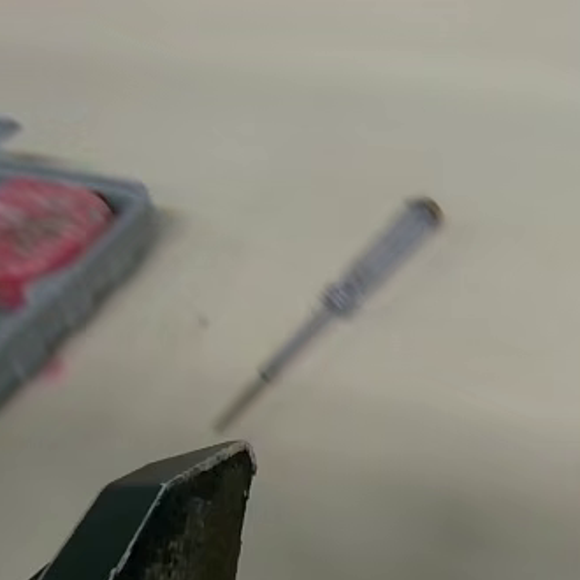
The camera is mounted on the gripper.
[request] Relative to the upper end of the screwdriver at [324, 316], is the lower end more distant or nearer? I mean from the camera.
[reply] Nearer.
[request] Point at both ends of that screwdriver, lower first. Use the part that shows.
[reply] [213, 428] and [436, 205]
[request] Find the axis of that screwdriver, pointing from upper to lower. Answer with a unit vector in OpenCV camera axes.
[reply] [-0.61, 0.56, -0.56]
